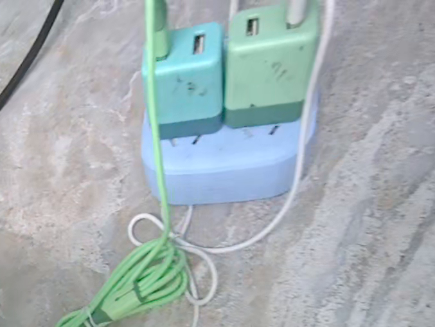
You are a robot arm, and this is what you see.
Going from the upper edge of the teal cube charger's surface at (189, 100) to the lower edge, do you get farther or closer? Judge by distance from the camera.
farther
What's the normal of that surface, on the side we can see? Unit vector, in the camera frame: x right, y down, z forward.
x=0.00, y=0.74, z=-0.68
